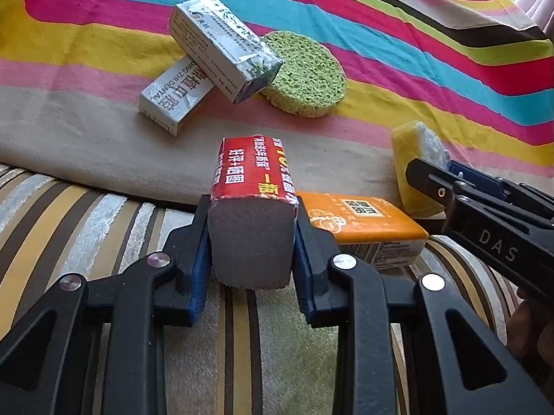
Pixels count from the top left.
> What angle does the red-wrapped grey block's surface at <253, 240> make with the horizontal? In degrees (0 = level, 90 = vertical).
54 degrees.
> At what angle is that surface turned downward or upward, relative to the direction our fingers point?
1 degree down.
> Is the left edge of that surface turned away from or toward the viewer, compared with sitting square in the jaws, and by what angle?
3 degrees away.
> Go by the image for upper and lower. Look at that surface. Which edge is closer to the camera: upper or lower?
Upper.
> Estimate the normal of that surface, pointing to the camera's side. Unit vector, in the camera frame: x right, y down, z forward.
x=0.04, y=0.54, z=-0.84
